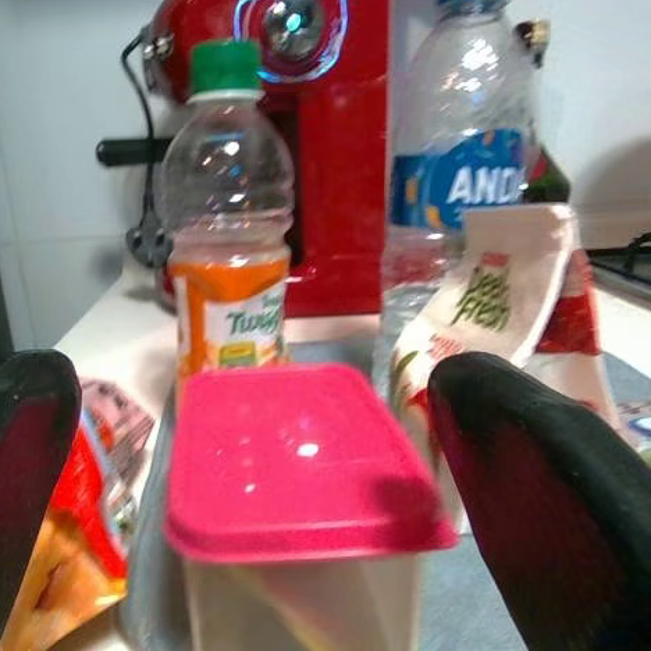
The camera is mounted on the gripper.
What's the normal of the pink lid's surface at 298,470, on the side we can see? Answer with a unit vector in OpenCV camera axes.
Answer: [-0.04, -0.93, -0.36]
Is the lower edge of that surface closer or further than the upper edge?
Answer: Closer.
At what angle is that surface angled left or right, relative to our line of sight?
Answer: Left by 4 degrees.
